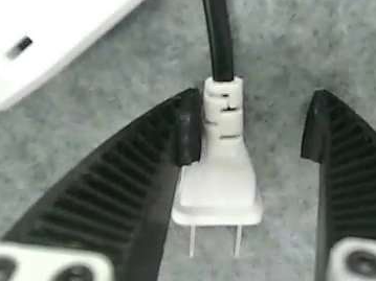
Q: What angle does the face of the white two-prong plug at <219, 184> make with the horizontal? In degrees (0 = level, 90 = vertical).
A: 12°
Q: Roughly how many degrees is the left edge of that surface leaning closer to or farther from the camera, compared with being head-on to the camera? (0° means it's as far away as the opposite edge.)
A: 7° farther from the camera
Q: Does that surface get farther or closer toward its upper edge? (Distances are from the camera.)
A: Closer
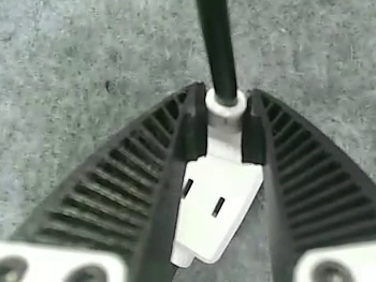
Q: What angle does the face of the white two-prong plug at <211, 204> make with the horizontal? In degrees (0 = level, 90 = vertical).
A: 0°
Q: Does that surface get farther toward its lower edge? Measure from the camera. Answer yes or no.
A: Yes
